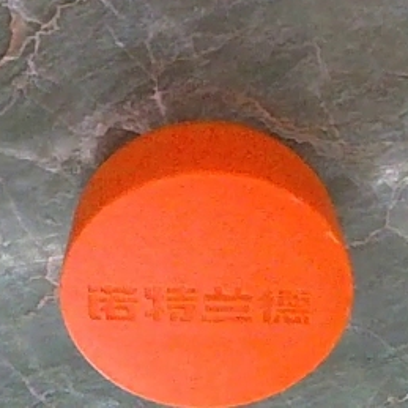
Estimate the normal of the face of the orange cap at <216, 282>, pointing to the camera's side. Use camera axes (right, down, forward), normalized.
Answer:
(0.00, 0.59, -0.81)
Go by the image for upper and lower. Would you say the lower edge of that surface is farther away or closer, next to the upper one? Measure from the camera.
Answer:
Farther away.
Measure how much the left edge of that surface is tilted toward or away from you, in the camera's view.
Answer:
1° toward.
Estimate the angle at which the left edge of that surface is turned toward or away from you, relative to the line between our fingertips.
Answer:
1° away.
